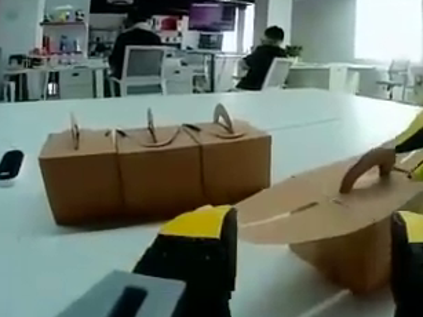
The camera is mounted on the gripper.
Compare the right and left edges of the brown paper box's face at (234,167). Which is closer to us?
The left edge.

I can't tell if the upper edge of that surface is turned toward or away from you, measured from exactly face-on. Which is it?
Toward me.

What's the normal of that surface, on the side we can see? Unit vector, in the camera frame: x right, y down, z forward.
x=0.34, y=0.33, z=-0.88

